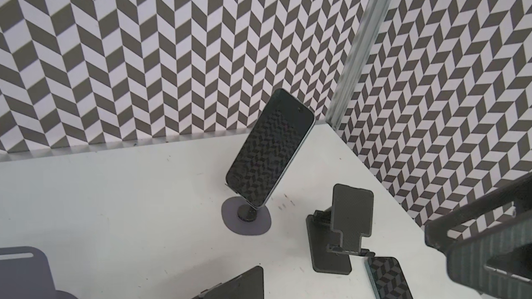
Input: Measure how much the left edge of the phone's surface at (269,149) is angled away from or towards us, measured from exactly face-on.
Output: away from us by 19 deg
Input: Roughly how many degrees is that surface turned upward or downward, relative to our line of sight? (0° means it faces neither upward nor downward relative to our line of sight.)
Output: upward by 10 deg
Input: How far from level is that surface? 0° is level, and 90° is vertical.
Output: 55 deg
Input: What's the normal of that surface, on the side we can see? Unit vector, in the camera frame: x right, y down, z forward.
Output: x=-0.33, y=-0.17, z=-0.93
